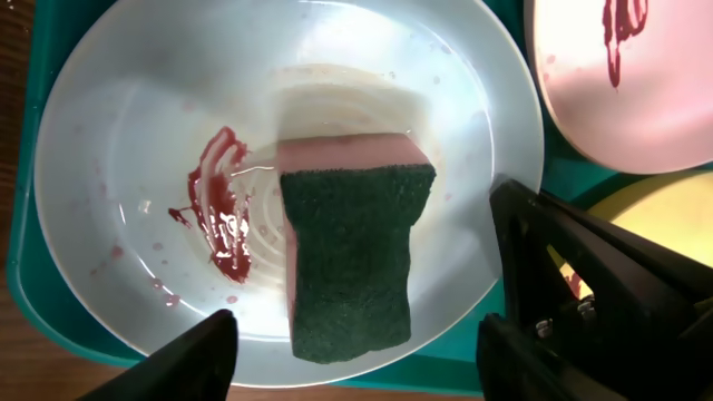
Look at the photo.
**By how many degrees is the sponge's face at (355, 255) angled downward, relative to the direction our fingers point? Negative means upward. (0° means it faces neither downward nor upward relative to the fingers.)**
2

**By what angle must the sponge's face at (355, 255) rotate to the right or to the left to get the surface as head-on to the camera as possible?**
Turn it to the left by 17°

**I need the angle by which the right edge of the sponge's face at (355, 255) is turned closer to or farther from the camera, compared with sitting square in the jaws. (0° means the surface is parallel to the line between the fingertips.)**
Farther from the camera by 14°

